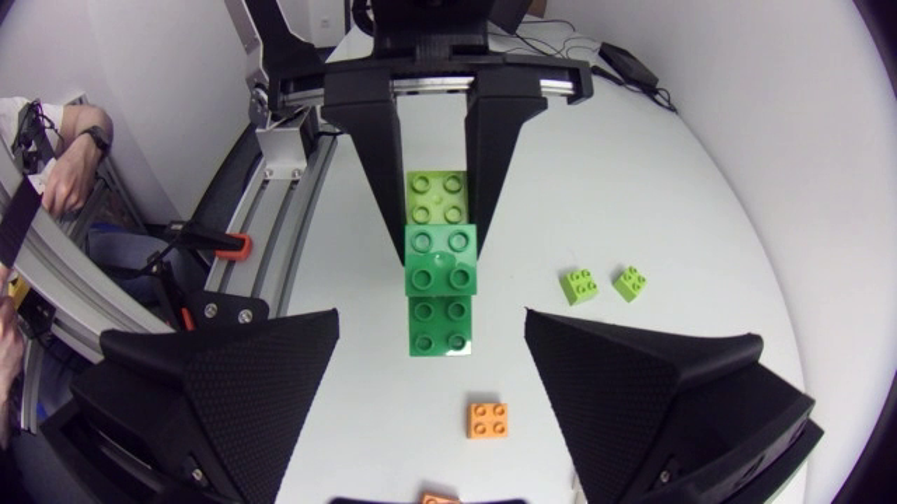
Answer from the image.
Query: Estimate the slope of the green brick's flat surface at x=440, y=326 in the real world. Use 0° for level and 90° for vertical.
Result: 37 deg
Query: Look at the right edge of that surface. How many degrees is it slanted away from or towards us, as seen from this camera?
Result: Away by 2 deg
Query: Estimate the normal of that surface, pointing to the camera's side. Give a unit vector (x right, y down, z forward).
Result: (0.06, 0.05, -1.00)
